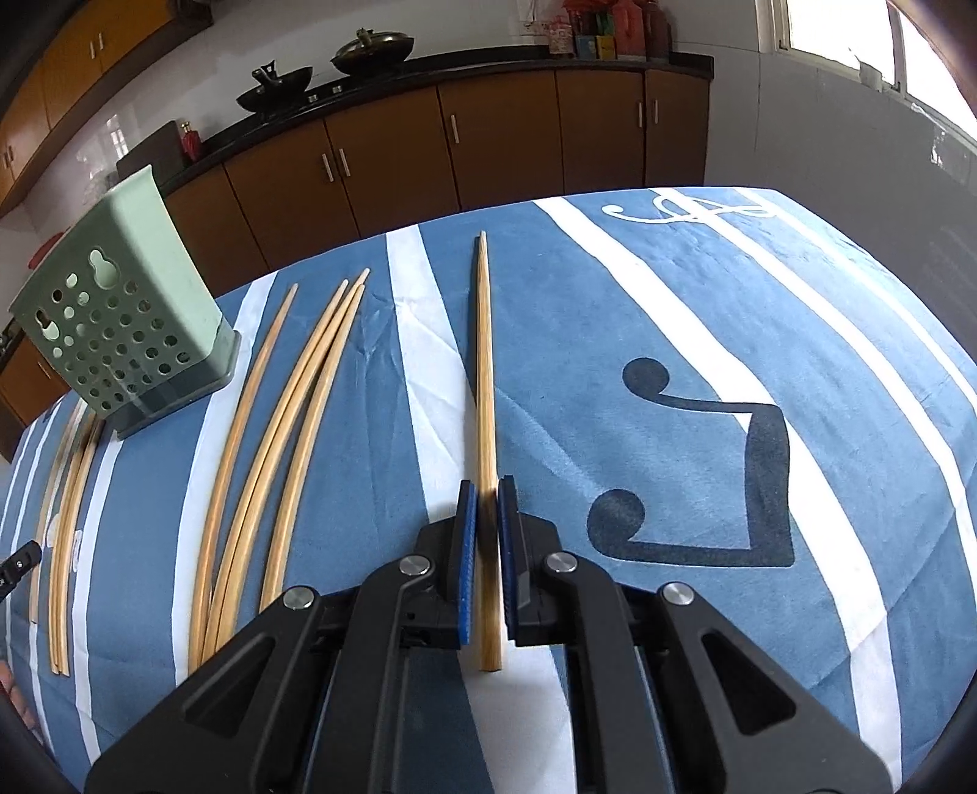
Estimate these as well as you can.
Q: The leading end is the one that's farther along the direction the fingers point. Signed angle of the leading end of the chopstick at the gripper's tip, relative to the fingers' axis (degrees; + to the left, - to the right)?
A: 1
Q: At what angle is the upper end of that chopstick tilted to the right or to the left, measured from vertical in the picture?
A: to the left by 1°
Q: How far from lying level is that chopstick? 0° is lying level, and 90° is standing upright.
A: 0°
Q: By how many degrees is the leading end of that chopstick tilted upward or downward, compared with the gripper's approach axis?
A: upward by 35°
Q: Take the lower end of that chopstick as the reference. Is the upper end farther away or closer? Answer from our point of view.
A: farther away
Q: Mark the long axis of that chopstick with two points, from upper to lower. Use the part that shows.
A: (482, 231) and (491, 671)
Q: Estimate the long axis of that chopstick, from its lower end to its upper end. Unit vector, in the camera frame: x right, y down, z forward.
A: [-0.02, -0.76, 0.65]
